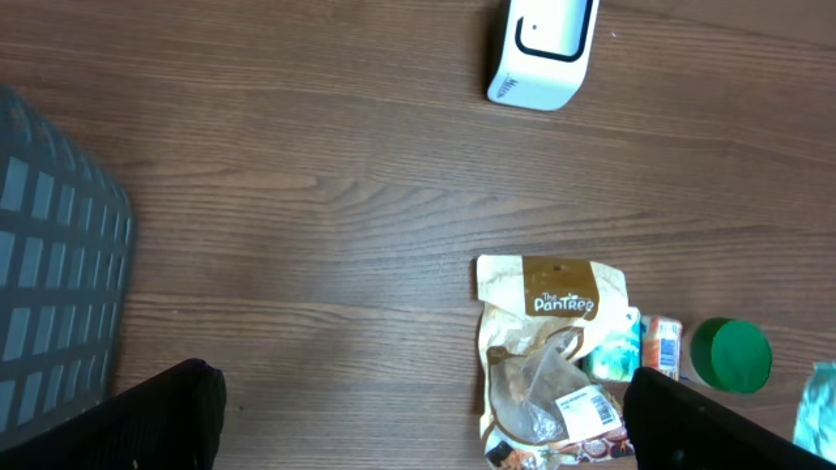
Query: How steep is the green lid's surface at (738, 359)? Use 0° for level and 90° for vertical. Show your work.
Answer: Normal (right, down, forward): (0.16, -0.14, -0.98)
Up: (0.17, -0.15, -0.97)
Result: 1°
